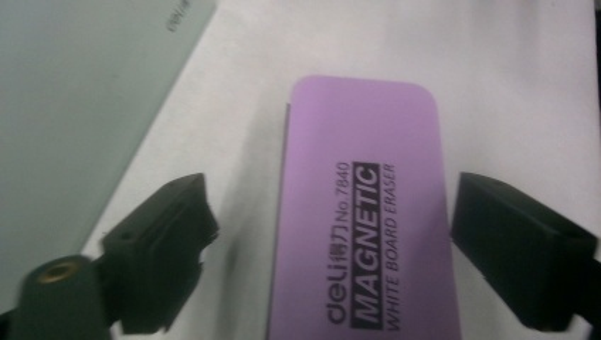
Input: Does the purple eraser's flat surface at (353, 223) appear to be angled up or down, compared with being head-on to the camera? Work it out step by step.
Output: Normal (right, down, forward): x=0.06, y=-0.35, z=-0.93
Result: Up
